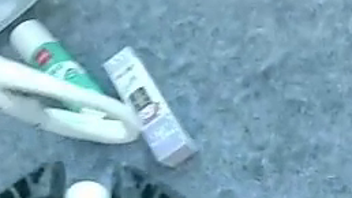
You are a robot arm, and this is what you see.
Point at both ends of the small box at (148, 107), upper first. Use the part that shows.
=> (117, 52) and (180, 162)
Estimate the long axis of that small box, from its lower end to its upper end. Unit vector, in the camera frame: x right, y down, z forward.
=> [-0.46, -0.76, 0.46]
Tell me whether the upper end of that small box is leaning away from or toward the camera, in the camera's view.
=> Away.
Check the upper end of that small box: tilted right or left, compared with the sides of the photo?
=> Left.
